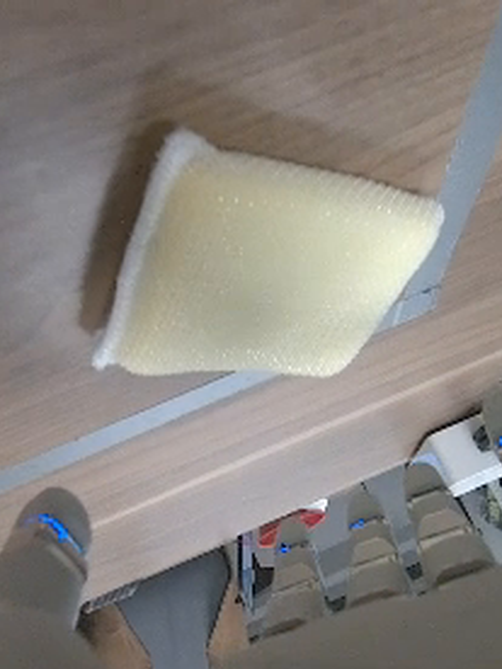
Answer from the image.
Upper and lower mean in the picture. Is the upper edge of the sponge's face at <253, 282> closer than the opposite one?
Yes.

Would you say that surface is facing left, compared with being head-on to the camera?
No.

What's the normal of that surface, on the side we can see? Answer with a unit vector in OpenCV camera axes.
[0.35, 0.69, -0.64]

